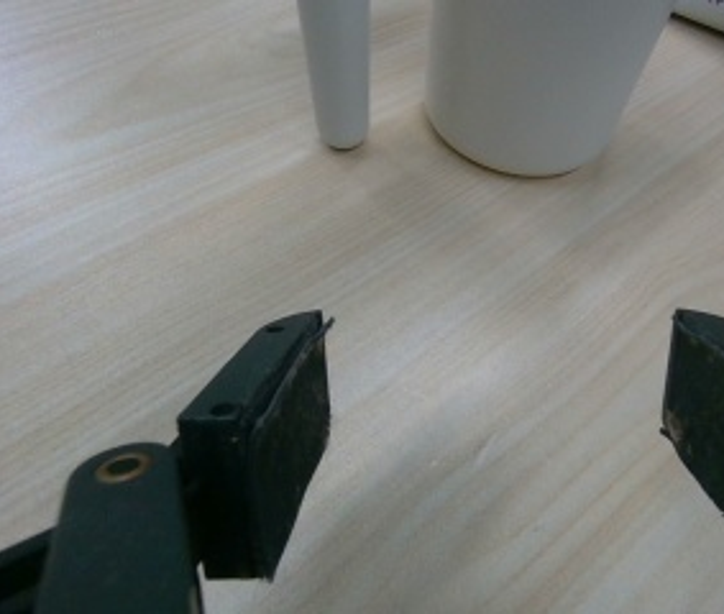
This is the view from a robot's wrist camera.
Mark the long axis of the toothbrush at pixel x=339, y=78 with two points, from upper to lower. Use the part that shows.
x=334, y=0 and x=344, y=149
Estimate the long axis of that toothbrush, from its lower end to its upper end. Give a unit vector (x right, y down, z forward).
x=-0.02, y=-0.51, z=-0.86
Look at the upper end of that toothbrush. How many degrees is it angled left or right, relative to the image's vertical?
4 degrees left
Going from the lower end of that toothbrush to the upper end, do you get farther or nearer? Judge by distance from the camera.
nearer
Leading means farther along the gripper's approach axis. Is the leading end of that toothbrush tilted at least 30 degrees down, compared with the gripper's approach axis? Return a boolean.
true
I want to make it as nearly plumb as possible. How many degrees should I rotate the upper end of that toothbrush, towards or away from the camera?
turn it 3 degrees away from the camera
